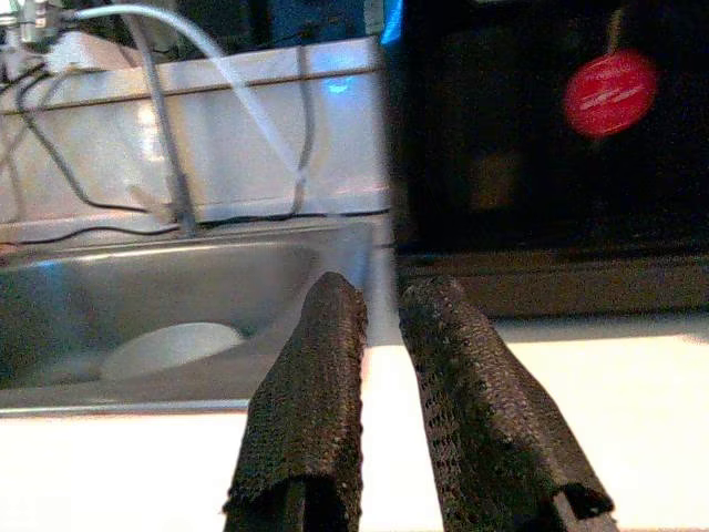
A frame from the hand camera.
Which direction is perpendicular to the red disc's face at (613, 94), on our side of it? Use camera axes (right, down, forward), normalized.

x=-0.11, y=0.42, z=-0.90

